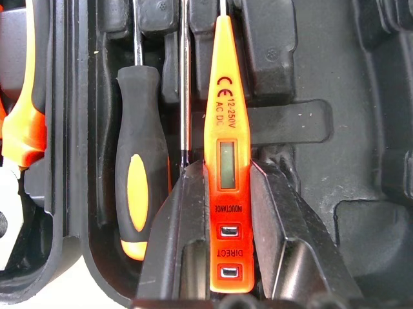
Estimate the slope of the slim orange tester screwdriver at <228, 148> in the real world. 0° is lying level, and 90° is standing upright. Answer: 3°.
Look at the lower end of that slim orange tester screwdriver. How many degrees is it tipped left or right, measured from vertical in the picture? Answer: Right by 2°.
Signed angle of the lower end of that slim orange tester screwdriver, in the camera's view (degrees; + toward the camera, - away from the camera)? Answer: 4
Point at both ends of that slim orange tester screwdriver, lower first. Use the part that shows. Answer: <232, 293> and <223, 0>
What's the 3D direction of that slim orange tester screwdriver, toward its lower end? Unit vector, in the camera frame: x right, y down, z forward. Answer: x=0.03, y=1.00, z=-0.04
